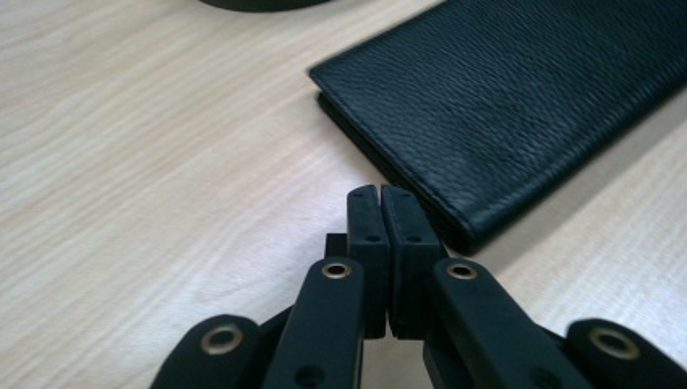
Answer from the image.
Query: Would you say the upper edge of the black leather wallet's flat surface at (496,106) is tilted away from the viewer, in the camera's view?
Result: yes
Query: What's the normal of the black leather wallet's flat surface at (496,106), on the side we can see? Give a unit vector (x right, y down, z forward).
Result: (-0.07, -0.49, -0.87)
